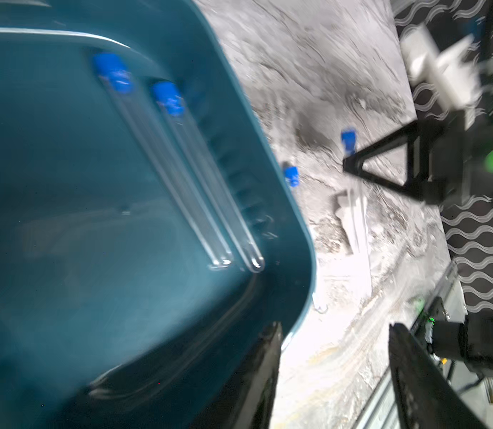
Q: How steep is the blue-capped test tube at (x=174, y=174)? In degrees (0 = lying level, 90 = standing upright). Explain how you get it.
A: Ends: upper (x=105, y=52); lower (x=226, y=266)
Axis, lower to upper (right, down, forward): [-0.46, -0.88, -0.13]
Up: [0.49, -0.15, -0.86]
Result: 1 deg
